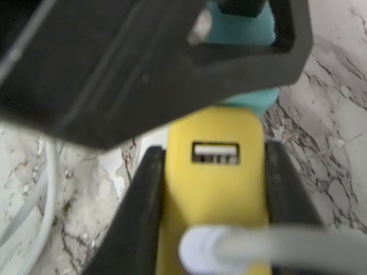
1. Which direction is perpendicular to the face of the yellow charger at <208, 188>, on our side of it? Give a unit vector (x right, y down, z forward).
[-0.10, -0.11, -0.99]
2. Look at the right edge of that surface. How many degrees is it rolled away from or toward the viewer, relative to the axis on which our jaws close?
3° toward the viewer
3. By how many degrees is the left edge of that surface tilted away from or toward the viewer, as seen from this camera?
2° away from the viewer
